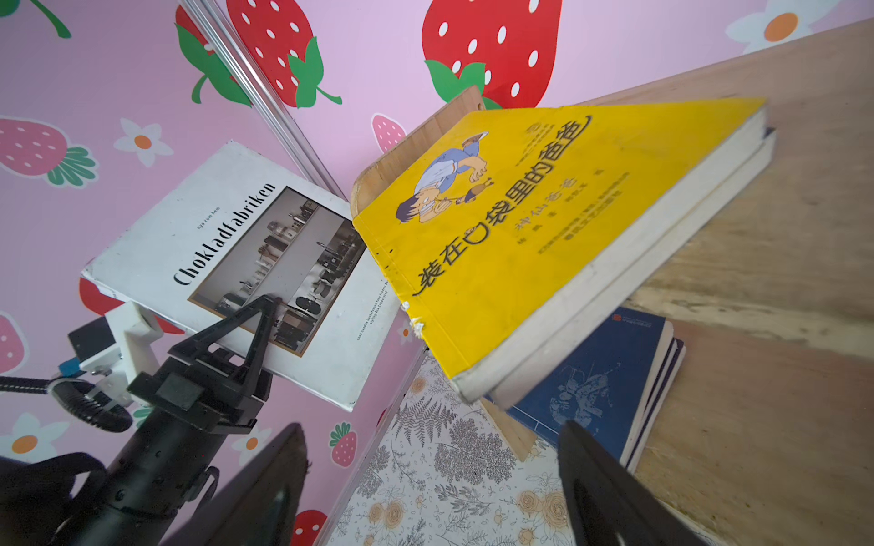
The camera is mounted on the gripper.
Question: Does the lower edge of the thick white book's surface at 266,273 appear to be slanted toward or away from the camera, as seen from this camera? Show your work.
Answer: Normal (right, down, forward): (0.29, -0.41, -0.86)
Result: toward

